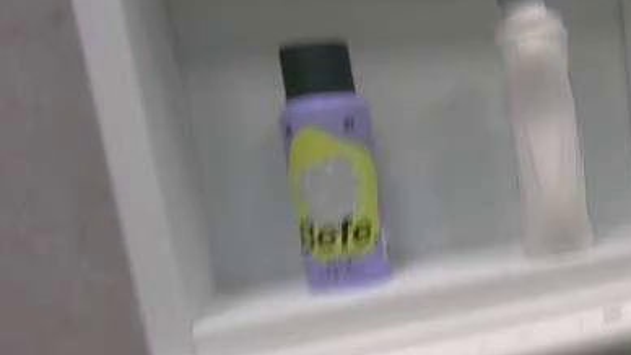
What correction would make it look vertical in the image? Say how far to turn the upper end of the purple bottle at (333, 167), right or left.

turn it 8 degrees right

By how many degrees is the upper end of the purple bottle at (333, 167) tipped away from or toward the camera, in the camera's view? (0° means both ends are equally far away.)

1 degree away

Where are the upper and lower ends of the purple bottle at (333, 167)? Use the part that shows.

(315, 42) and (350, 286)

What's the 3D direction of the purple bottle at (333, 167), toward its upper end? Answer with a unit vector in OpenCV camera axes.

x=-0.13, y=-0.99, z=0.00

